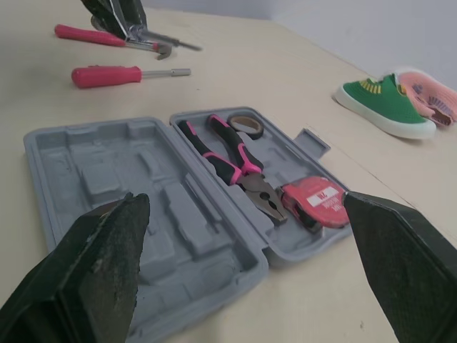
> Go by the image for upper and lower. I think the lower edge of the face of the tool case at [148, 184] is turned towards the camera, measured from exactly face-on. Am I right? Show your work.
Normal (right, down, forward): x=0.11, y=-0.74, z=-0.67
Result: yes
